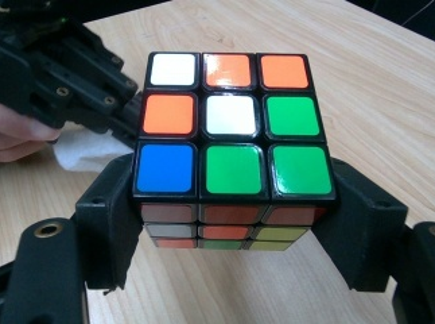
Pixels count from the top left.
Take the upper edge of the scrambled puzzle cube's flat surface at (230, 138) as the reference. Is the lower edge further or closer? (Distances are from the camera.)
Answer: Closer
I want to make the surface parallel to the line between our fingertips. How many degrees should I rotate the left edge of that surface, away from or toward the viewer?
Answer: 0°
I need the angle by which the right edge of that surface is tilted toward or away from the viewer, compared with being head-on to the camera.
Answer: 7° away
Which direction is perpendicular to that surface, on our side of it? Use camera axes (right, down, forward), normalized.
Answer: [0.07, -0.47, -0.88]
